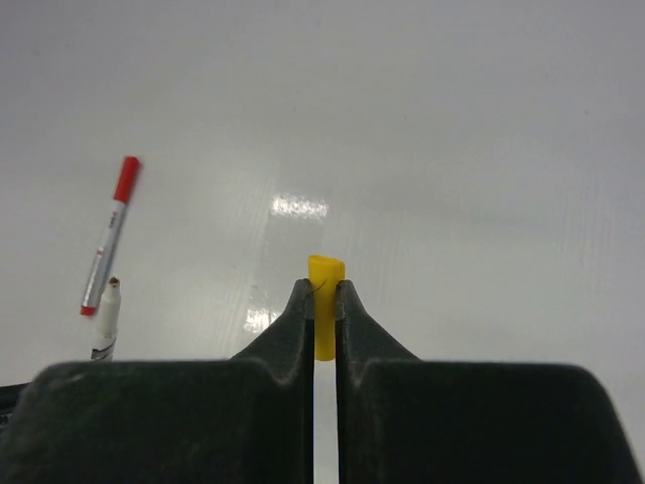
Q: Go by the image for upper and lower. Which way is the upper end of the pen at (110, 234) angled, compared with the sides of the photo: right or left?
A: right
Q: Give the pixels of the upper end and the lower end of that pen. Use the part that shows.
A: (134, 157) and (87, 315)
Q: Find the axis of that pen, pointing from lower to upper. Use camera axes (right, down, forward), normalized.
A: (0.19, -0.96, 0.20)
